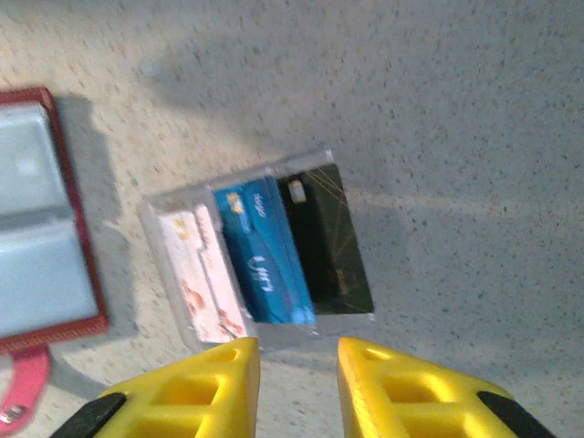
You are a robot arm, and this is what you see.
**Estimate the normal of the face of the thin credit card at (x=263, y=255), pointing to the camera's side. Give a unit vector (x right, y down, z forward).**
[-0.50, 0.25, -0.83]

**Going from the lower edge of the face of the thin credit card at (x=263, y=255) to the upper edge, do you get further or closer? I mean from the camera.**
Closer.

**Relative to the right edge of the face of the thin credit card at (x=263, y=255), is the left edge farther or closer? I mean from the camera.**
Farther.

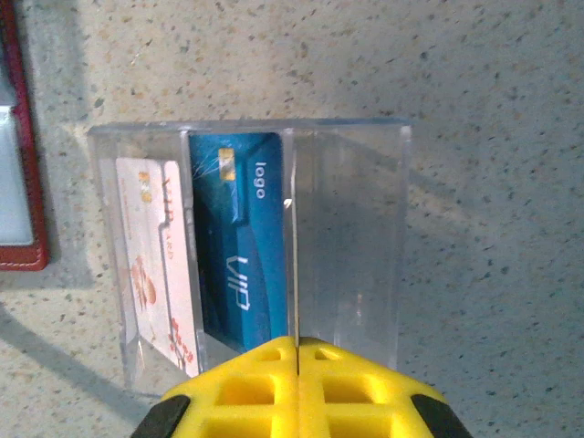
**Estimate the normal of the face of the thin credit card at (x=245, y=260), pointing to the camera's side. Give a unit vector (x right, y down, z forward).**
[-0.38, 0.28, -0.88]

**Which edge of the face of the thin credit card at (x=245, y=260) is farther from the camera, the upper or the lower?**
Lower.

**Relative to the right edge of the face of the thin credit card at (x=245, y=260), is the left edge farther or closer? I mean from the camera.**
Farther.

